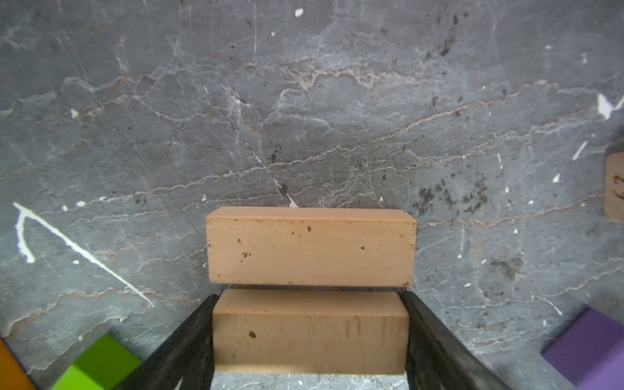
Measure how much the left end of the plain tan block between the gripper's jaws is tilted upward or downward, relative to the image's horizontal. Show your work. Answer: Ends: left (208, 331); right (412, 338)
Result: 2° up
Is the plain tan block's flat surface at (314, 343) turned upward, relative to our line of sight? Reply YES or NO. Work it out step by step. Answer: Normal (right, down, forward): x=0.01, y=0.15, z=-0.99
Result: NO
